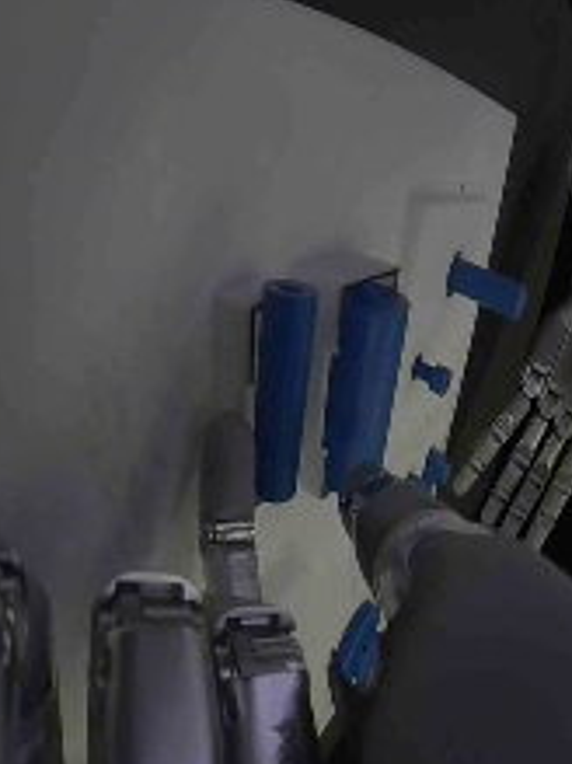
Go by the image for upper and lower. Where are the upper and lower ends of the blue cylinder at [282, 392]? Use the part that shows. [293, 281] and [273, 502]
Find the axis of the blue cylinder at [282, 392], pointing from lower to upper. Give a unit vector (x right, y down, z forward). [0.10, -0.87, -0.48]
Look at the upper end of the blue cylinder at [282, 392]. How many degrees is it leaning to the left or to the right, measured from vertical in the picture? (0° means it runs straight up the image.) 5 deg to the right.
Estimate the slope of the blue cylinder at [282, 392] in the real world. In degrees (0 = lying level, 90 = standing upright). 4 deg.
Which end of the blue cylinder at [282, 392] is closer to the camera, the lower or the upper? The upper end.
